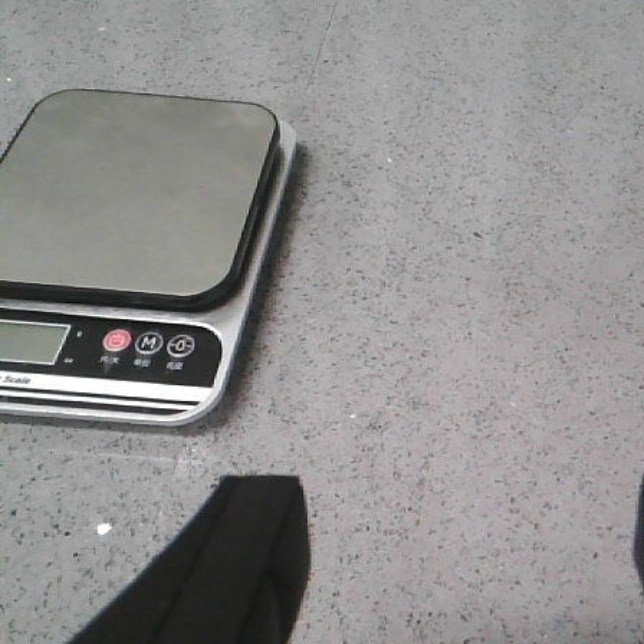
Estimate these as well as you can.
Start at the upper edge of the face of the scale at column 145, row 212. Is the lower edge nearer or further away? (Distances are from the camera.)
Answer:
Nearer.
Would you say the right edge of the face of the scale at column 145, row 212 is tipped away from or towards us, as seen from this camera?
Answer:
Towards us.
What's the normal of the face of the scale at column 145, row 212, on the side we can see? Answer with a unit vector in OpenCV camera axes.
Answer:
x=-0.10, y=-0.58, z=-0.81
